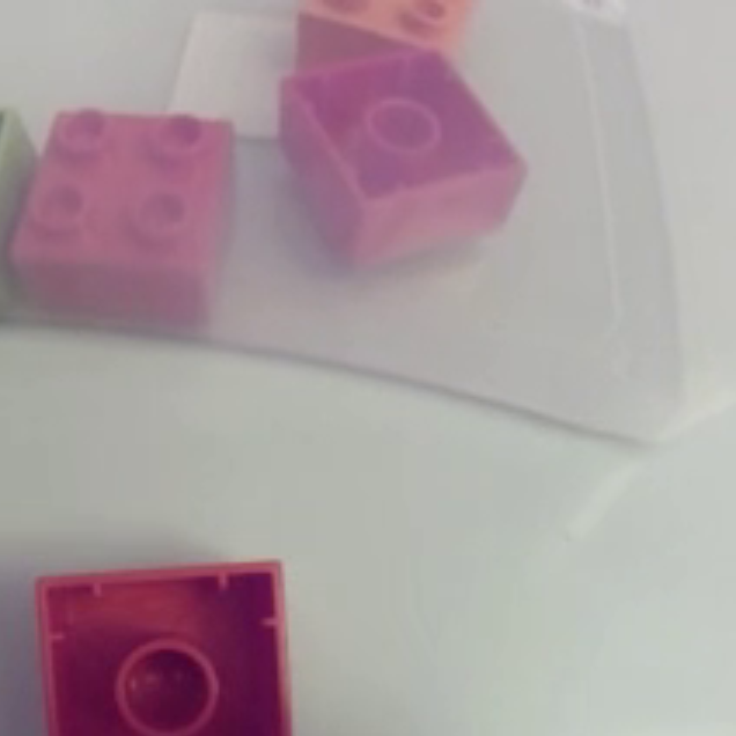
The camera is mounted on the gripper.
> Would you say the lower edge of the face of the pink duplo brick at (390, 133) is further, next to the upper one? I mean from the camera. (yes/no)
no
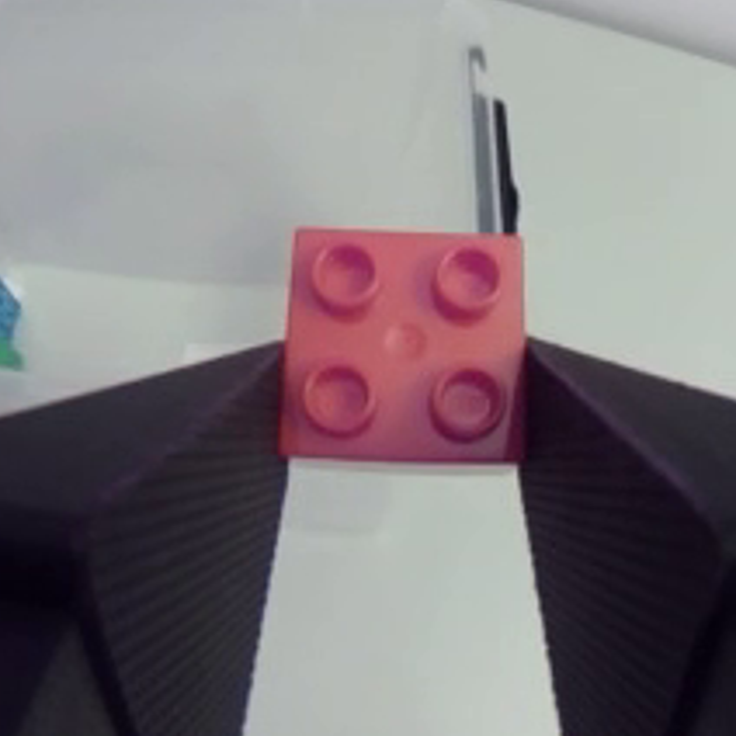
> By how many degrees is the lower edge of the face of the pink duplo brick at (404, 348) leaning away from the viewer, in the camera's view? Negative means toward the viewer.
-6
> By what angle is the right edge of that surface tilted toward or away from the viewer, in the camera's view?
0 degrees
